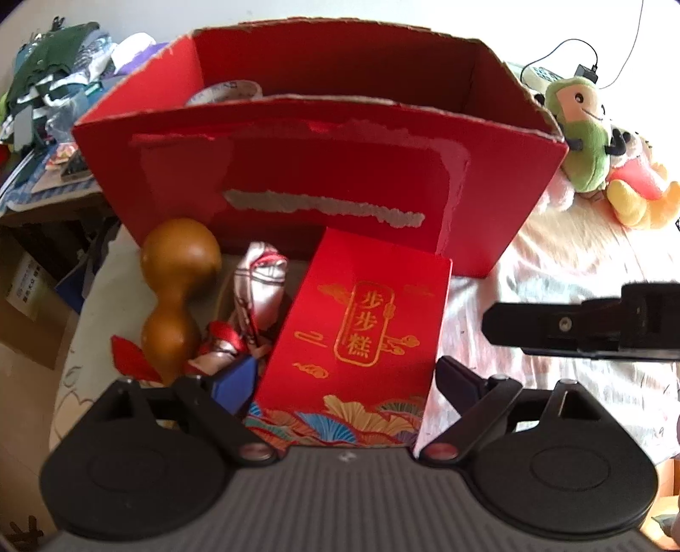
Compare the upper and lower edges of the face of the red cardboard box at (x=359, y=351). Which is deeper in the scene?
Upper.
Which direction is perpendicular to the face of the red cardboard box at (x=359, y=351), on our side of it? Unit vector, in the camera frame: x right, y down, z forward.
(0.01, -0.53, -0.85)
